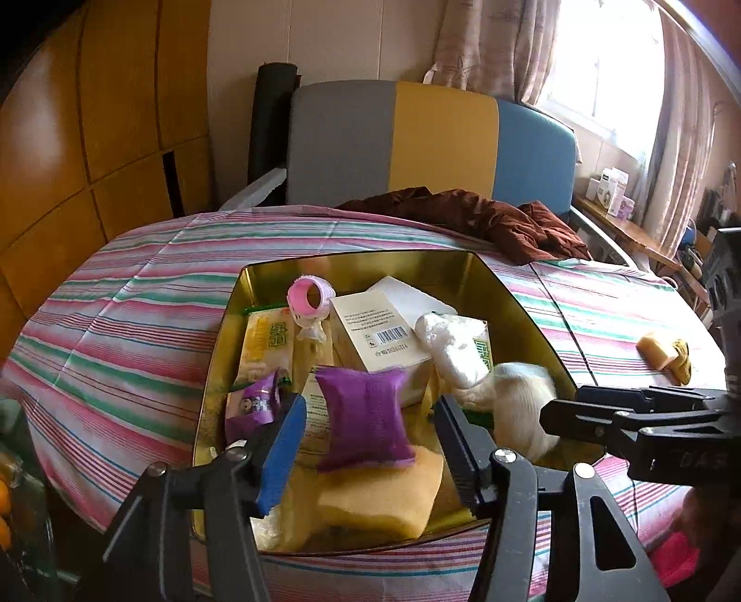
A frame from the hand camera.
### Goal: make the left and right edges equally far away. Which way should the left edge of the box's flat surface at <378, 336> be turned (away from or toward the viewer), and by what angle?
Turn it 6° away from the viewer

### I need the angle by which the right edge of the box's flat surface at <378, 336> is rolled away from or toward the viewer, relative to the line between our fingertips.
2° away

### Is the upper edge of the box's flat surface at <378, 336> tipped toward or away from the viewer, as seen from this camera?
Away

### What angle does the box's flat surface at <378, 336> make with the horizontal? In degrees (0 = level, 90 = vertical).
4°

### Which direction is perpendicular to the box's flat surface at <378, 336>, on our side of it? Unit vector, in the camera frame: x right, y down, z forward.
[0.05, -0.82, -0.57]

